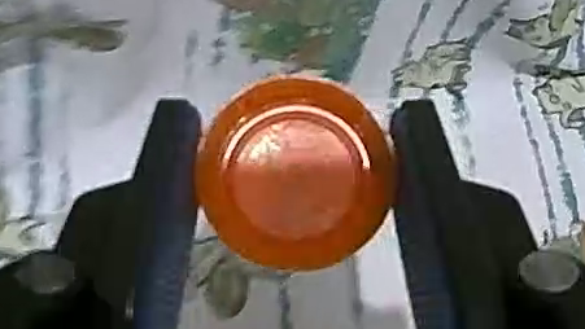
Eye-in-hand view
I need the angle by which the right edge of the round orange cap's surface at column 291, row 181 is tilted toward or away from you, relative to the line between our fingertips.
Toward by 4°.
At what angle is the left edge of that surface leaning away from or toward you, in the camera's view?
Away by 3°.
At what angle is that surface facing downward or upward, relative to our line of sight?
Down by 8°.
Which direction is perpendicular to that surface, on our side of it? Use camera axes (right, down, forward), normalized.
(-0.05, 0.12, -0.99)
